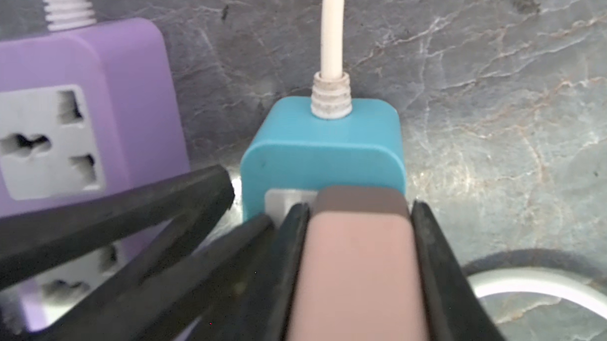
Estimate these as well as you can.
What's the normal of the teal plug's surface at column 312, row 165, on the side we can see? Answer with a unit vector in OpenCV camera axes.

[-0.20, 0.45, -0.87]

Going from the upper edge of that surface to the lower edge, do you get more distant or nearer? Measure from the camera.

more distant

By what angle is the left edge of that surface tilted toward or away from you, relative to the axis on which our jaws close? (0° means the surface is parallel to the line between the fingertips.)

4 degrees away from me

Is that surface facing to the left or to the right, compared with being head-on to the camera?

to the left

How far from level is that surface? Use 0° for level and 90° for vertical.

4 degrees

